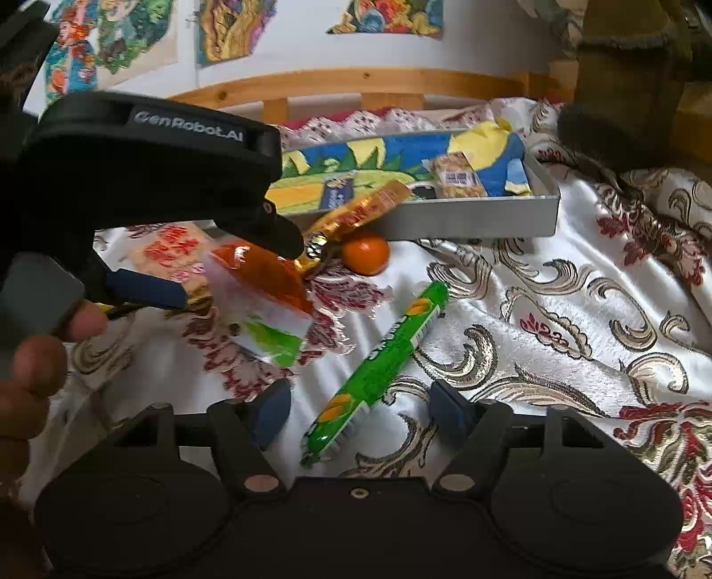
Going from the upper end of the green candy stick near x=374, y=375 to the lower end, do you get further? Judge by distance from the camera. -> Nope.
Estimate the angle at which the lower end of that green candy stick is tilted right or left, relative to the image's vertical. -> Left by 38 degrees.
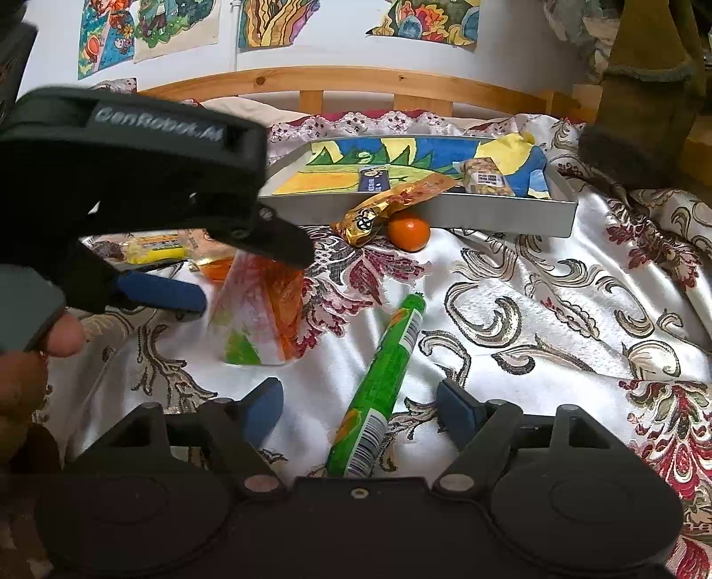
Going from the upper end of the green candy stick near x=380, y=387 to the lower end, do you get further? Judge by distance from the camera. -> Nope.
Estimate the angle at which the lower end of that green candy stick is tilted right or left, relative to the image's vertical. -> Left by 22 degrees.
